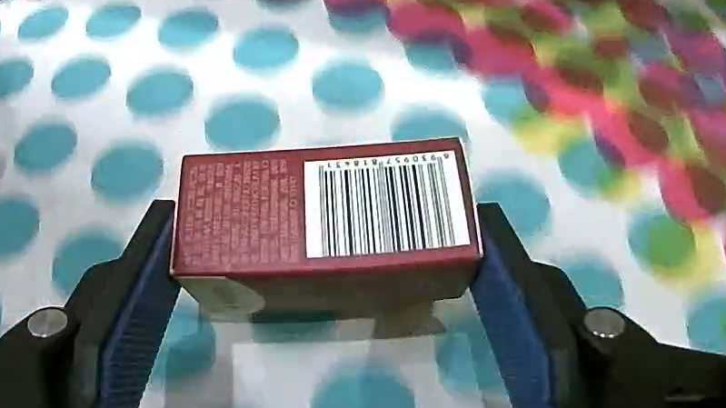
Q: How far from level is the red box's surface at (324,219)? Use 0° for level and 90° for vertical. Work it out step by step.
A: Normal (right, down, forward): x=0.01, y=-0.41, z=-0.91
Up: x=0.02, y=-0.51, z=-0.86
Result: 6 degrees
